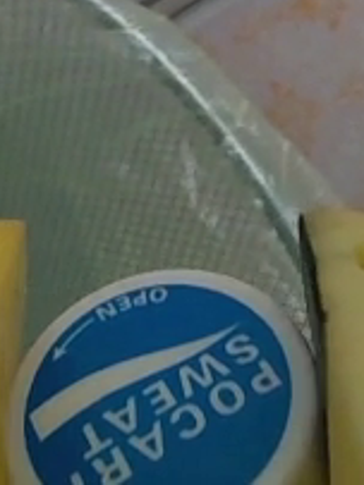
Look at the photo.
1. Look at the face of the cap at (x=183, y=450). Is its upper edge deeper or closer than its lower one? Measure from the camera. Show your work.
Normal (right, down, forward): x=-0.18, y=-0.45, z=-0.87
Result: deeper
